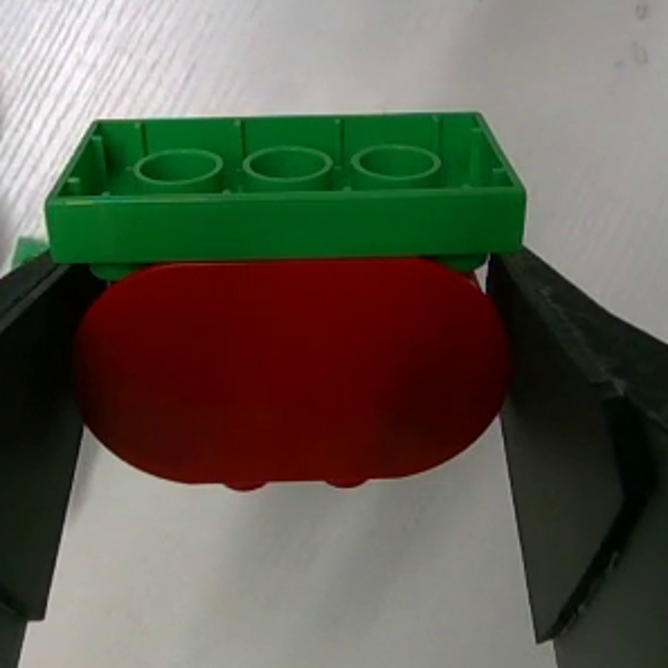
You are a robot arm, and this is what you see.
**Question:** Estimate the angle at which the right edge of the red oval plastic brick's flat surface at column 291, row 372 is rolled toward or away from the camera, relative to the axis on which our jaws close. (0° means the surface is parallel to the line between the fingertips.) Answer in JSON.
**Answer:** {"direction": "away", "degrees": 3}

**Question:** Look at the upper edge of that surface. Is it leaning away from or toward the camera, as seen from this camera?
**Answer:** toward

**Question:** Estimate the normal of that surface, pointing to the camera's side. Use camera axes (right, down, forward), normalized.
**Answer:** (0.04, 0.54, -0.84)

